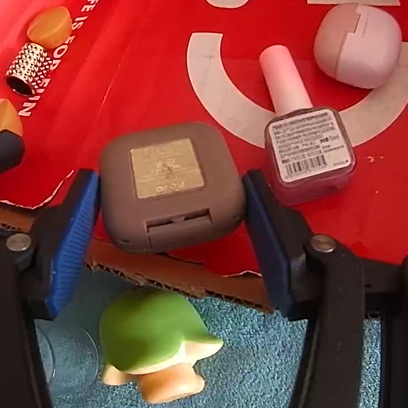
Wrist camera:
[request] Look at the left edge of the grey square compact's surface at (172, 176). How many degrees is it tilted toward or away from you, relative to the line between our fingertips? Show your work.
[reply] Normal (right, down, forward): [-0.04, -0.47, -0.88]
Line between the fingertips: [0.99, -0.01, 0.10]
Result: 7° away
